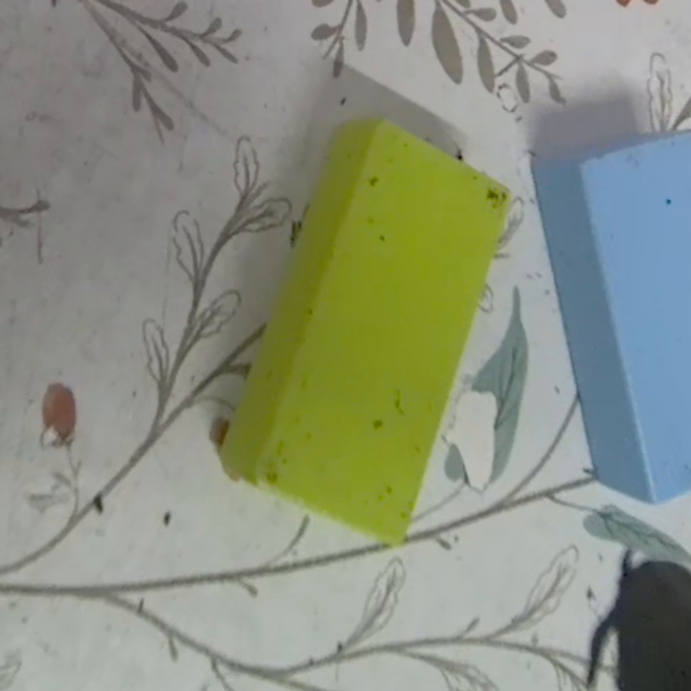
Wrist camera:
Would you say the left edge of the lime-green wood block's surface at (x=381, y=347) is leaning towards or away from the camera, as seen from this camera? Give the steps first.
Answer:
Normal (right, down, forward): (0.45, 0.11, -0.88)
Result: Towards the camera.
